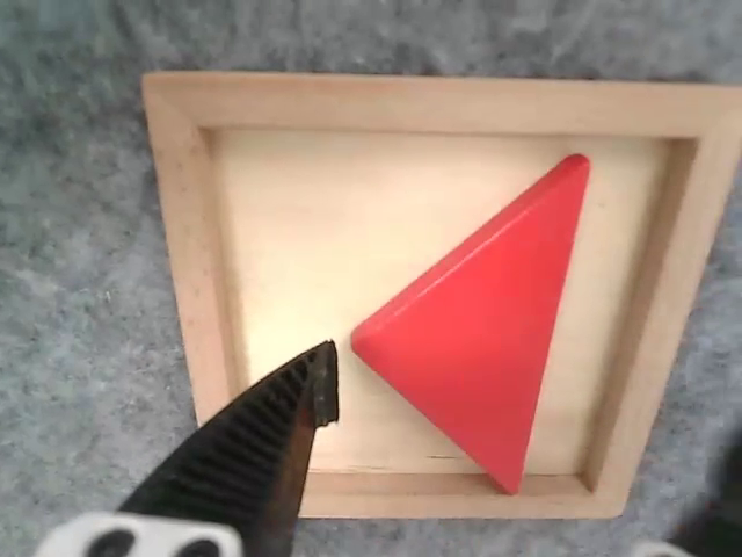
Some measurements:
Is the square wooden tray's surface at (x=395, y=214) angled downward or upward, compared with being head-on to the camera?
Down.

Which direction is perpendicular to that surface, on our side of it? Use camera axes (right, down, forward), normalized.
(0.01, 0.43, -0.90)

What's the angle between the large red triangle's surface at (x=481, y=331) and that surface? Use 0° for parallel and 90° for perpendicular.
2 degrees.

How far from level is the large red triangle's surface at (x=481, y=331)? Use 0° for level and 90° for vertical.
2 degrees.

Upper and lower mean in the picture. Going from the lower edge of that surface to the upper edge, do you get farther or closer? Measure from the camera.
Closer.

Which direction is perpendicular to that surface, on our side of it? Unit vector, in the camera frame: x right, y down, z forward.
(0.02, 0.40, -0.92)

